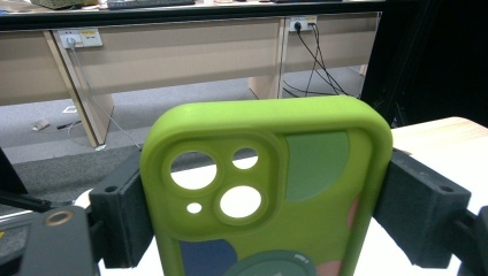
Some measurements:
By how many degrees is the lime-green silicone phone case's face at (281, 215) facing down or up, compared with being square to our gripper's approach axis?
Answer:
Down by 6°
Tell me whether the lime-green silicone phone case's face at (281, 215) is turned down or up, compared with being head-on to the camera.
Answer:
Down
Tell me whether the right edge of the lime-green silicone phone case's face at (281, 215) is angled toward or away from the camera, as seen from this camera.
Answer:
Away
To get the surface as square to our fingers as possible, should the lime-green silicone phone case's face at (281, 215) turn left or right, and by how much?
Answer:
Turn it left by 6°
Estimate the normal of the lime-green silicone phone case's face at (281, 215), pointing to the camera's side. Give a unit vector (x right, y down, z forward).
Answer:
(0.11, 0.39, -0.91)
